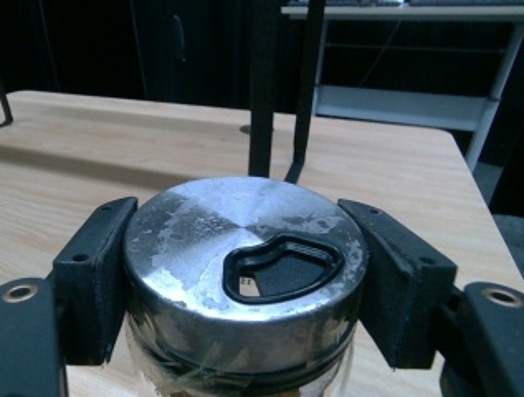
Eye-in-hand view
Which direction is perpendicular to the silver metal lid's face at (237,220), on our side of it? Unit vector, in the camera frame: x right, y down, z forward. x=0.07, y=-0.84, z=-0.53
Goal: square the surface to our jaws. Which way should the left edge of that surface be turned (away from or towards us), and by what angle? turn it towards us by 1°
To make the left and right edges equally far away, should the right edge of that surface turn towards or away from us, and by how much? turn it towards us by 4°
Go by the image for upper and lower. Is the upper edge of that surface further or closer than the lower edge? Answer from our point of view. further
